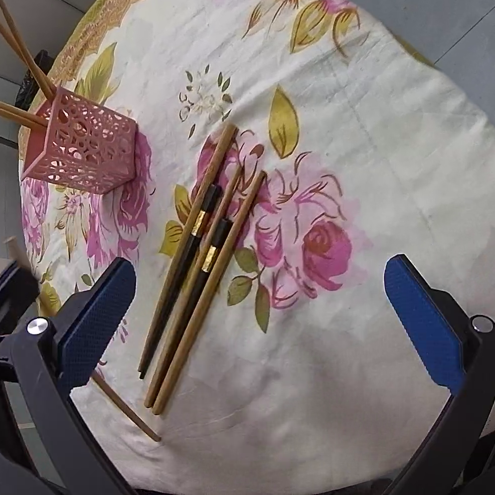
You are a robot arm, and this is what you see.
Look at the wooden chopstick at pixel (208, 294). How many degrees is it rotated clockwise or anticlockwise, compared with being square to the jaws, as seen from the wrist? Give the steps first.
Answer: Ends: upper (262, 170); lower (155, 414)
Axis, lower to upper (right, down, forward): (0.40, -0.89, -0.22)
Fingers: (0.04, -0.47, 0.88)
Result: 24 degrees clockwise
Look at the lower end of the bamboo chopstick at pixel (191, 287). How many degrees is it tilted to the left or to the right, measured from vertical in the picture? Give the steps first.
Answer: Ends: lower (148, 408); upper (238, 164)
Result: 20 degrees left
